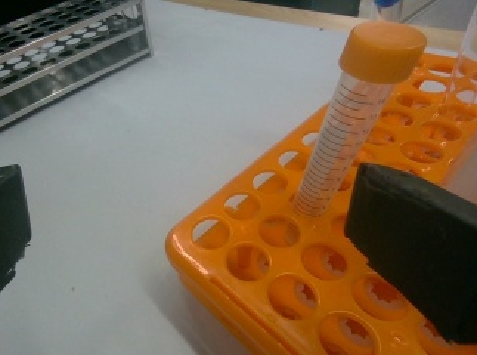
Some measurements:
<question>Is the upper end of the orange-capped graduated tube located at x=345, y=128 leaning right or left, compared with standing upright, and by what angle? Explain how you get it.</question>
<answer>Ends: upper x=393, y=22; lower x=305, y=215
Axis, lower to upper (right, down, forward): x=0.10, y=-0.65, z=-0.75
Up: x=0.00, y=-0.70, z=-0.71
Result: Right by 7°</answer>
